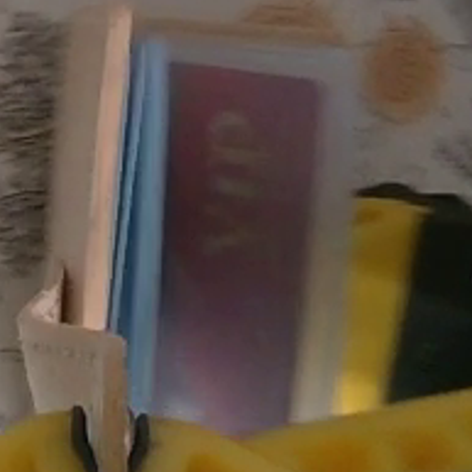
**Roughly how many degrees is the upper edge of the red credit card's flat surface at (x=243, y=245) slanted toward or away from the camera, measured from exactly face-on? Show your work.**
Normal (right, down, forward): x=0.38, y=0.23, z=-0.90
Result: Toward by 15°.

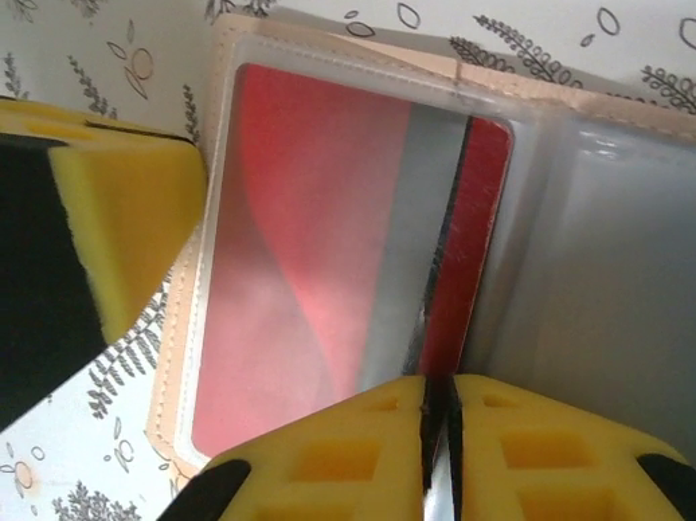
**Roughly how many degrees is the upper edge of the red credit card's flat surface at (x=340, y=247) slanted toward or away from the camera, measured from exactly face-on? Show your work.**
Normal (right, down, forward): x=-0.56, y=0.20, z=-0.80
Result: Toward by 13°.

